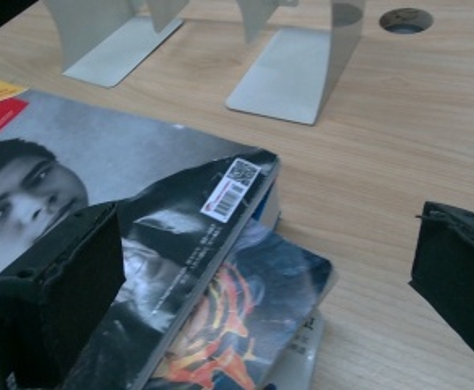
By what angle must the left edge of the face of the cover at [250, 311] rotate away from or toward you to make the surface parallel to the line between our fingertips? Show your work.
Normal (right, down, forward): [-0.16, -0.62, -0.77]
Line between the fingertips: [1.00, 0.01, 0.01]
Result: turn it toward me by 10°
